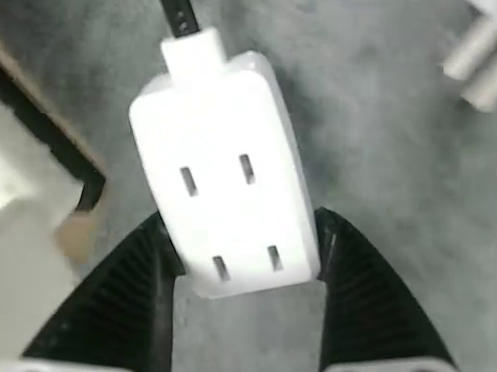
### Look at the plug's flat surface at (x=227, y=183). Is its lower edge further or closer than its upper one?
further

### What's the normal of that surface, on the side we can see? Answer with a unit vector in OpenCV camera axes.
(-0.03, 0.48, -0.88)

